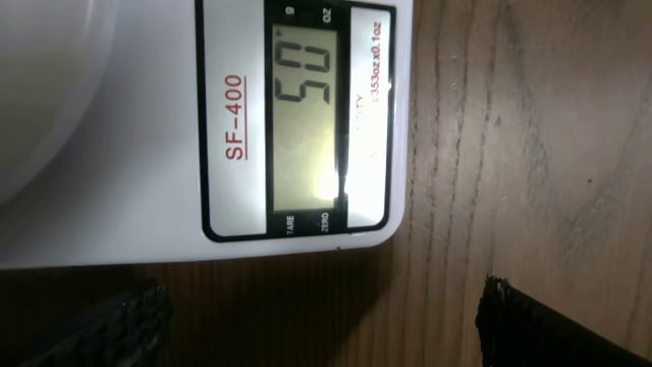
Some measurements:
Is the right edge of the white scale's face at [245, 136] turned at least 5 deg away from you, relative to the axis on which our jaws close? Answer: Yes
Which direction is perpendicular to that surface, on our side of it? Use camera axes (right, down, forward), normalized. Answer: [0.27, 0.12, -0.96]
